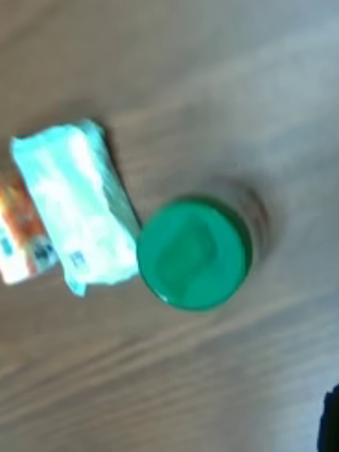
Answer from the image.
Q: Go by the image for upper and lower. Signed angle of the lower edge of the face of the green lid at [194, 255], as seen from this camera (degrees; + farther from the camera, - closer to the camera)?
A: 13
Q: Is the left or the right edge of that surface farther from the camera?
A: left
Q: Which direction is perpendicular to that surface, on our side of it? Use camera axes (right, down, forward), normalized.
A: x=-0.29, y=0.18, z=-0.94
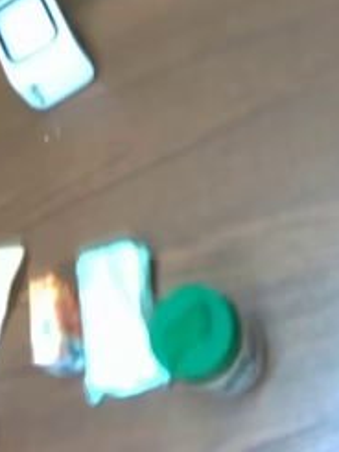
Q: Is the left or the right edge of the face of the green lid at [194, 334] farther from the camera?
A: left
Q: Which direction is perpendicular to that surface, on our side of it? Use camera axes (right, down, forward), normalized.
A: x=-0.40, y=-0.36, z=-0.84
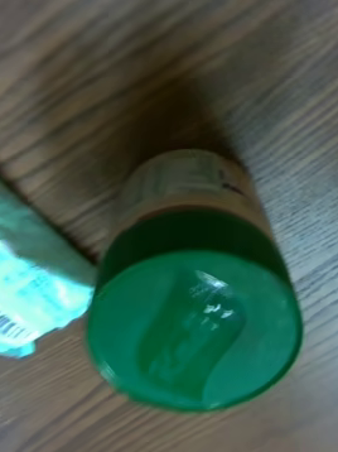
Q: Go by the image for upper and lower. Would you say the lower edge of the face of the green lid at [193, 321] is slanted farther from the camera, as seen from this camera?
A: yes
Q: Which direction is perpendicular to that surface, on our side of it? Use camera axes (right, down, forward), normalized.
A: x=-0.03, y=0.45, z=-0.89
